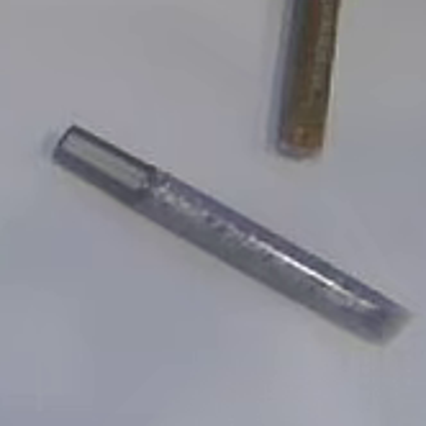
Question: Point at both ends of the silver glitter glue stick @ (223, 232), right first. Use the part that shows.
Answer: (399, 332) and (61, 140)

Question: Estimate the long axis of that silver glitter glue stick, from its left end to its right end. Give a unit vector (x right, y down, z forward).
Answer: [0.82, 0.52, 0.25]

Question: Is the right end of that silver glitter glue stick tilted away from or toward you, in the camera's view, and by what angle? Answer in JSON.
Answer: {"direction": "away", "degrees": 16}

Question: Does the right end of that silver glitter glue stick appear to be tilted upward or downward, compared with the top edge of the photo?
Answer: Down.

